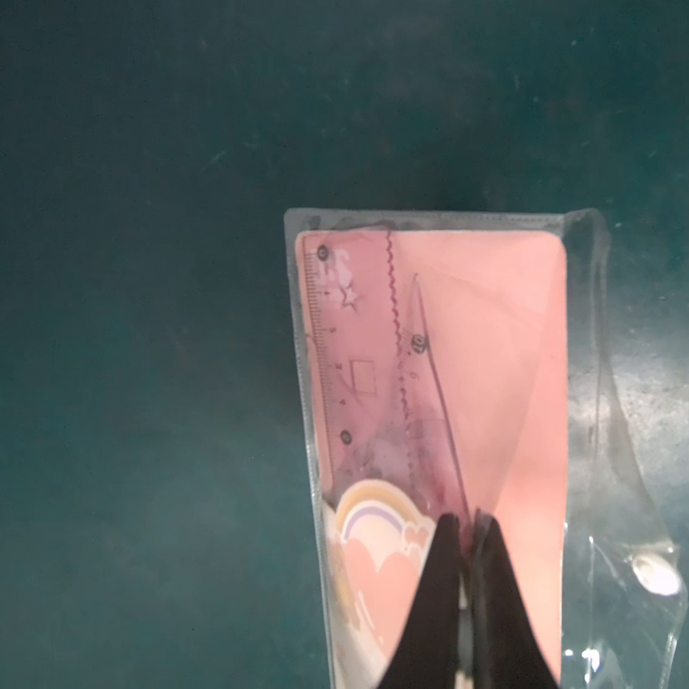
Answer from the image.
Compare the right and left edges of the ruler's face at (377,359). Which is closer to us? The right edge.
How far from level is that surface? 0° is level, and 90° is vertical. 12°.
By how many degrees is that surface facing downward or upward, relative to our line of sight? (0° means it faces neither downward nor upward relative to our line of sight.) 13° downward.
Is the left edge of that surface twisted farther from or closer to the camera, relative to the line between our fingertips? Farther from the camera.
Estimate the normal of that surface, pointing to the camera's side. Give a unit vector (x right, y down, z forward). (-0.44, 0.18, -0.88)
